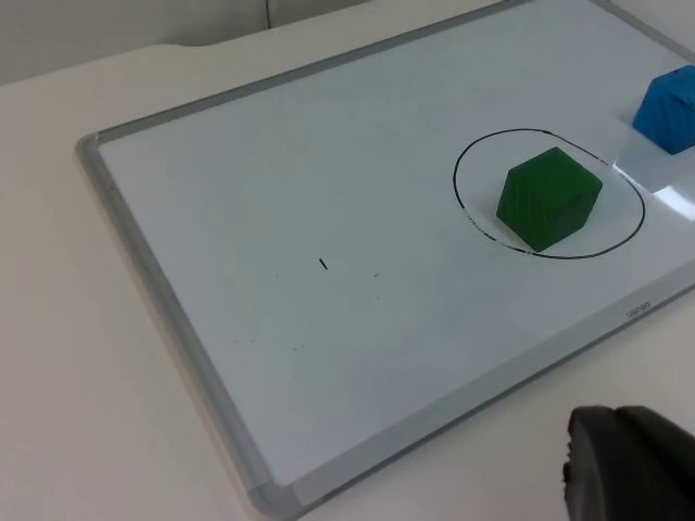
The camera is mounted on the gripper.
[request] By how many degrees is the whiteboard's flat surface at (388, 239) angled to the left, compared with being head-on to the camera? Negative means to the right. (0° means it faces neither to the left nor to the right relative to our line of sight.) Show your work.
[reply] Normal (right, down, forward): (0.00, -0.66, -0.75)
Result: -3
